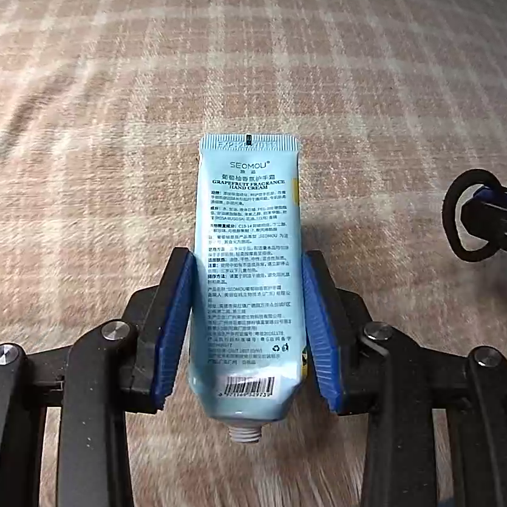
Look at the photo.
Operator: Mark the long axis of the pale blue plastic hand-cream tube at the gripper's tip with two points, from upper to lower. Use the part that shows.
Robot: 247,133 and 246,441
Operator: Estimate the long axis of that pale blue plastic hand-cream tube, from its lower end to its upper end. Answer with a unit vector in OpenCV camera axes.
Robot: [0.00, -0.95, 0.30]
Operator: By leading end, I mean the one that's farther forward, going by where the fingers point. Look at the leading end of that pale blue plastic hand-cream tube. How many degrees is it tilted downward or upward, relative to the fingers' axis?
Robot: 44 degrees up
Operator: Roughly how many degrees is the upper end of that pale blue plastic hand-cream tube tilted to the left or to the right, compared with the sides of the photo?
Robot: 0 degrees
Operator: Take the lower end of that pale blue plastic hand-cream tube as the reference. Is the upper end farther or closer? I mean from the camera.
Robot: farther
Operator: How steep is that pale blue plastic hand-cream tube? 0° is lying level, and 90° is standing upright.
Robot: 1 degree
